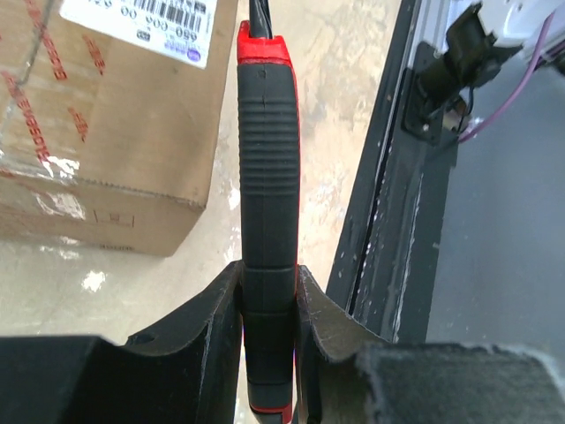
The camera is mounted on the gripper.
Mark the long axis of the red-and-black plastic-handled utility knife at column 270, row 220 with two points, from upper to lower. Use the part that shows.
column 269, row 21 and column 270, row 423
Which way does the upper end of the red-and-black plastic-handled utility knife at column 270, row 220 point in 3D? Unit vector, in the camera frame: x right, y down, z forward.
[0.01, -0.95, -0.33]
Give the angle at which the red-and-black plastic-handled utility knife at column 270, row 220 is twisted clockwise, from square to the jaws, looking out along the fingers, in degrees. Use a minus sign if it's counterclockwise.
0
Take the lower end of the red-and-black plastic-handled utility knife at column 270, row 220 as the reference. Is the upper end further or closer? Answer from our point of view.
closer
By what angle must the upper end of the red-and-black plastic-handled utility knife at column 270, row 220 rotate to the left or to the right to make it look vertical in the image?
0 degrees
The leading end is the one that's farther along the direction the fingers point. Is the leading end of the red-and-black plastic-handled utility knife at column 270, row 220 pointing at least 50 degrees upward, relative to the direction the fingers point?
yes
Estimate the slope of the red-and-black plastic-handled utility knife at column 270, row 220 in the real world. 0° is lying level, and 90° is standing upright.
33 degrees
